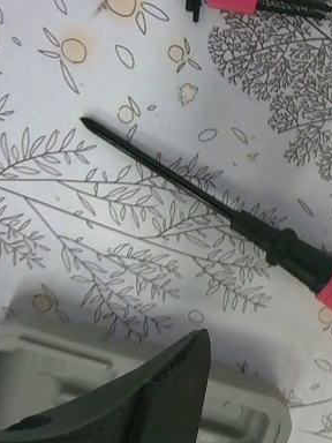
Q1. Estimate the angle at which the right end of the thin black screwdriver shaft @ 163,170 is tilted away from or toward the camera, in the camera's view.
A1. toward the camera by 8°

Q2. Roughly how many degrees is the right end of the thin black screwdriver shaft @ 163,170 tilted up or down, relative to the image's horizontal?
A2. down by 32°

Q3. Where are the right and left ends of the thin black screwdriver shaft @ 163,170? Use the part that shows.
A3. 235,216 and 81,118

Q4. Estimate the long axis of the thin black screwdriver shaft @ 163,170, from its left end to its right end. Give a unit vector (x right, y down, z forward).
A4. x=0.85, y=0.52, z=-0.08

